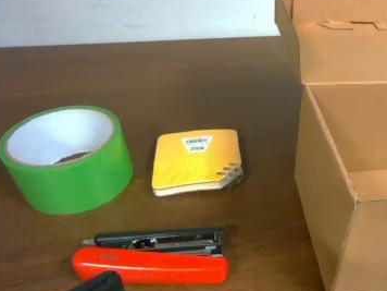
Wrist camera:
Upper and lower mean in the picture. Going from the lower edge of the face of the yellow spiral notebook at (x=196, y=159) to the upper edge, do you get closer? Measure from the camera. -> No.
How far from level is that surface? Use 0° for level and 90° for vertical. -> 2 degrees.
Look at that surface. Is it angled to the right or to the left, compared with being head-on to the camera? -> Left.
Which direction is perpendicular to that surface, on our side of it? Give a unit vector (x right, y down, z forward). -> (-0.14, -0.77, -0.62)
